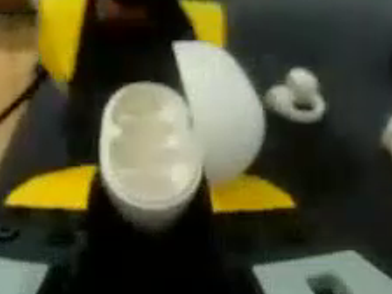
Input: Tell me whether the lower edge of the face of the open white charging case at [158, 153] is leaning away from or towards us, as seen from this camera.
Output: Towards
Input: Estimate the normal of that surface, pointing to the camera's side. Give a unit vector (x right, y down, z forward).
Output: [0.00, -0.45, -0.89]
